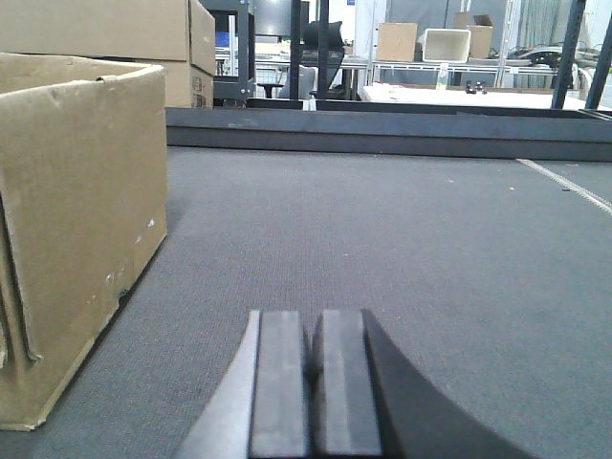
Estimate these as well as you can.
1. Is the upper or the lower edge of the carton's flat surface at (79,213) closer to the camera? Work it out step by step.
Normal (right, down, forward): (1.00, 0.08, 0.03)
Result: Upper
